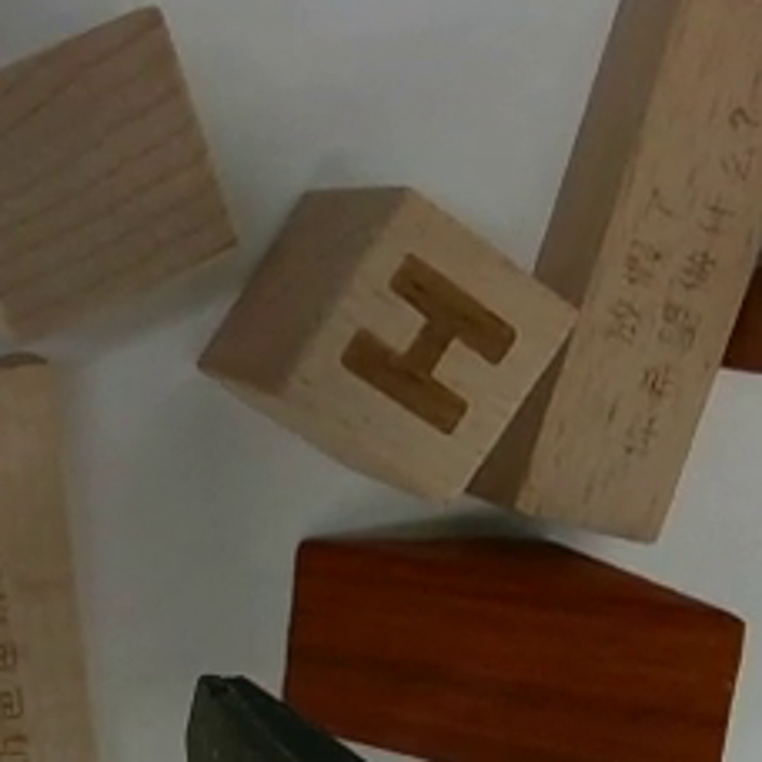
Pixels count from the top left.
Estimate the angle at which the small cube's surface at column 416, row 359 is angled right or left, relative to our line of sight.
28 deg right
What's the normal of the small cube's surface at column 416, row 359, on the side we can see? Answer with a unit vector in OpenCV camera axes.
x=0.45, y=0.14, z=-0.88
